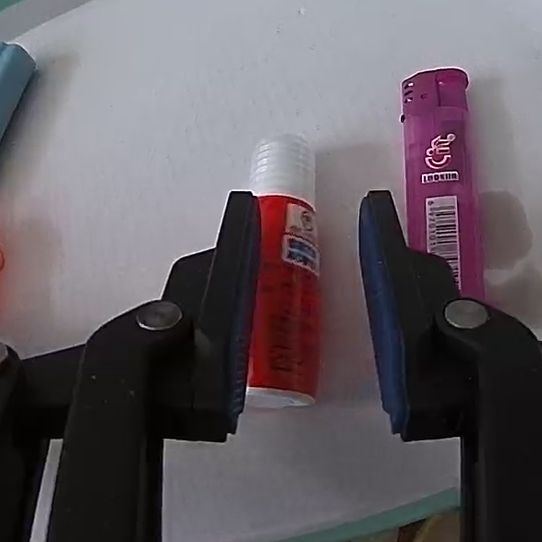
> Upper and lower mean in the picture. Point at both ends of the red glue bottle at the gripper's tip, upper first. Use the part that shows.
[286, 135] and [288, 407]
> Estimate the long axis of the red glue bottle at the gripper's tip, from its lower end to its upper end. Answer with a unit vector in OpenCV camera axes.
(0.01, -0.97, 0.26)
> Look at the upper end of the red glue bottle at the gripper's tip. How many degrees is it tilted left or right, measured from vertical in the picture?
0 deg
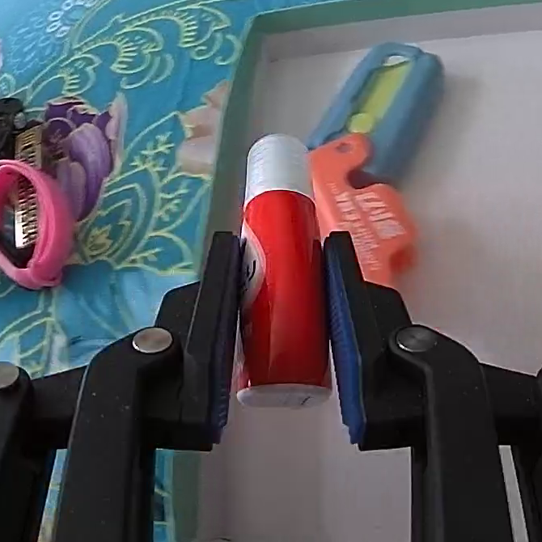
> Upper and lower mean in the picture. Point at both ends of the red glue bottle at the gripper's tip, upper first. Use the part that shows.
[274, 134] and [288, 407]
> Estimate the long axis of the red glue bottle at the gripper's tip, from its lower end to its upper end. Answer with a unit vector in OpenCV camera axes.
(-0.03, -0.85, 0.52)
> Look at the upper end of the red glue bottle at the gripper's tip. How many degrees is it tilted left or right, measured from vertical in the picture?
3 deg left
